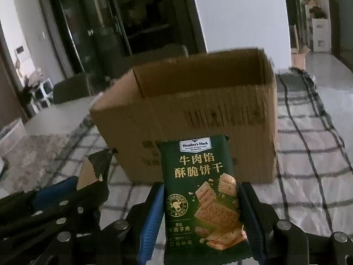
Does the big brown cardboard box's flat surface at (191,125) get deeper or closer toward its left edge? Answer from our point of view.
deeper
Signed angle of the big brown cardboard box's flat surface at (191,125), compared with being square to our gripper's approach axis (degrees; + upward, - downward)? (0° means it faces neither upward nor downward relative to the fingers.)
-25
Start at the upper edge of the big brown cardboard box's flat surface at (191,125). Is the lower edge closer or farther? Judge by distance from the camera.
farther
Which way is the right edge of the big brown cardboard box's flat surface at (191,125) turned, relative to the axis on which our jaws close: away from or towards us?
towards us
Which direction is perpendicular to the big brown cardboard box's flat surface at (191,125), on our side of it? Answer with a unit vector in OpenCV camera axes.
x=-0.27, y=0.63, z=-0.73
